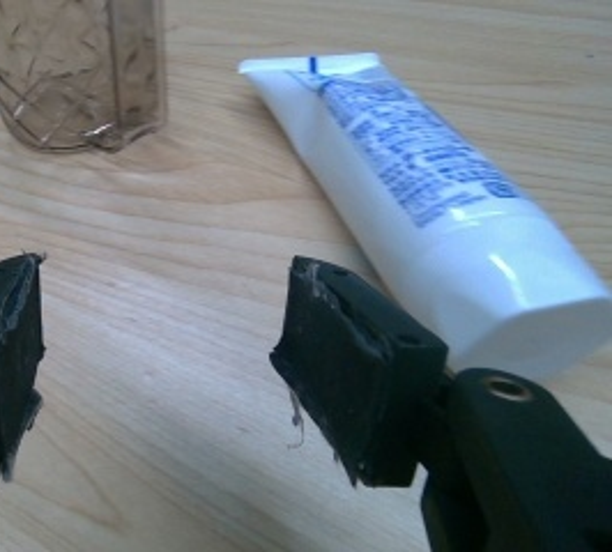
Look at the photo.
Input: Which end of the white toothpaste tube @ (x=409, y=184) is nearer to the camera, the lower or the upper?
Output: Lower.
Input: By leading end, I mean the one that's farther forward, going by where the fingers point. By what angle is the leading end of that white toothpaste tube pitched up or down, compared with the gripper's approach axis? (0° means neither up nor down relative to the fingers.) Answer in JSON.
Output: {"direction": "up", "degrees": 28}
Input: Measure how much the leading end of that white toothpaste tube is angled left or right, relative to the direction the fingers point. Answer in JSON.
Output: {"direction": "left", "degrees": 8}
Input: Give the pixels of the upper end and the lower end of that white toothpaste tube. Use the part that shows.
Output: (x=271, y=32) and (x=571, y=364)
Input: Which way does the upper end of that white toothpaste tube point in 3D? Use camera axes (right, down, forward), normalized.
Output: x=-0.36, y=-0.71, z=0.60
